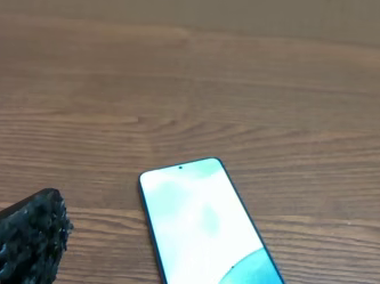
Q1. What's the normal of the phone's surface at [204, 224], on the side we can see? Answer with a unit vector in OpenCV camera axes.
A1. (0.03, -0.76, -0.65)

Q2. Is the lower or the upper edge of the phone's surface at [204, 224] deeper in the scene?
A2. upper

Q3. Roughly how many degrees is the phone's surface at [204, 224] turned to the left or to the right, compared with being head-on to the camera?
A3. right by 3°

